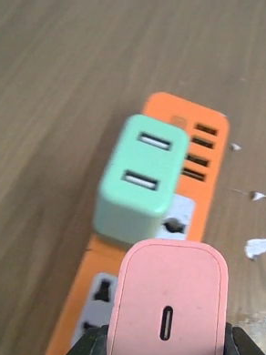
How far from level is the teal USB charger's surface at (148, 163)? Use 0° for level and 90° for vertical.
3 degrees
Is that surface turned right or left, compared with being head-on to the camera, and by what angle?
right by 10 degrees
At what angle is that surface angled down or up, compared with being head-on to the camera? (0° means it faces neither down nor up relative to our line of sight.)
up by 32 degrees
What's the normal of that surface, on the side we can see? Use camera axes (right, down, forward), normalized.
x=0.10, y=-0.49, z=-0.86
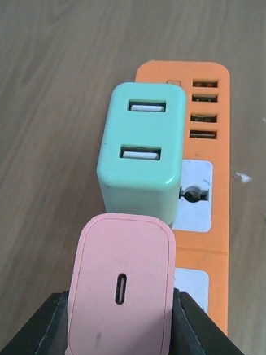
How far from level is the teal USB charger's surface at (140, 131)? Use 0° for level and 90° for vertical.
1 degree
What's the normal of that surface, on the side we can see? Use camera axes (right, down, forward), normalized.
x=-0.02, y=-0.45, z=-0.89
